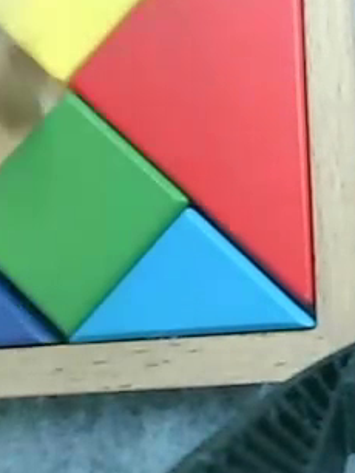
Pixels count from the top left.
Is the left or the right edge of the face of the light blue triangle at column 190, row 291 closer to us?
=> The right edge.
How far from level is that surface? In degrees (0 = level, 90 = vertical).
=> 4°.
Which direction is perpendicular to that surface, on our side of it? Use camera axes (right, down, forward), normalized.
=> (-0.40, -0.06, -0.91)
